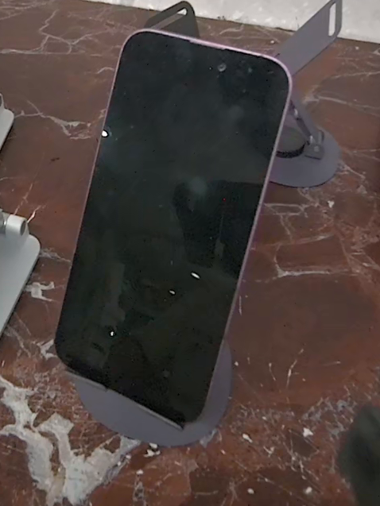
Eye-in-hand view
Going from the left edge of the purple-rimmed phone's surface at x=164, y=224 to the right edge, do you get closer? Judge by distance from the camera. Yes
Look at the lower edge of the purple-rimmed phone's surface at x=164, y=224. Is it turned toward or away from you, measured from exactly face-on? Away from me
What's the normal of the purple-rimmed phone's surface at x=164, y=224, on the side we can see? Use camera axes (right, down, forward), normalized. x=-0.17, y=0.22, z=-0.96
